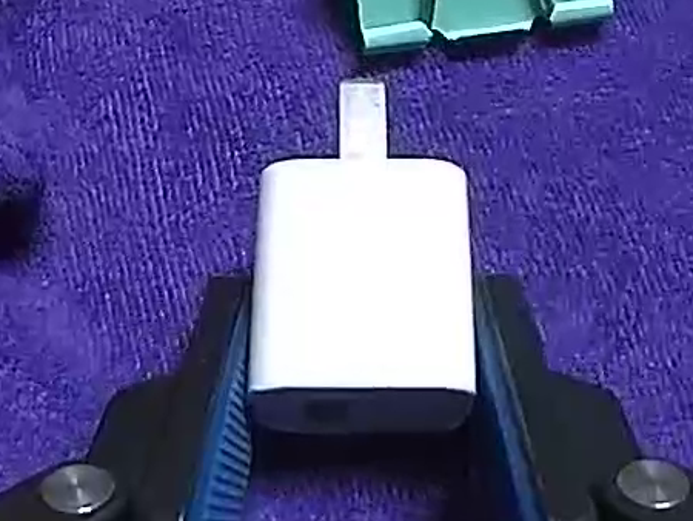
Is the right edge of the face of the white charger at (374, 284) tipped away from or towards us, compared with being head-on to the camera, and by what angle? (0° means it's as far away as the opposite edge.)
towards us by 2 deg
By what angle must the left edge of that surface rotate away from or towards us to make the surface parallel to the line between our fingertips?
turn it towards us by 4 deg
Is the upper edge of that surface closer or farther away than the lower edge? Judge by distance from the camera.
farther away
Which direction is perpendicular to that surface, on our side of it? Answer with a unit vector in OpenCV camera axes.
[-0.06, -0.37, -0.93]
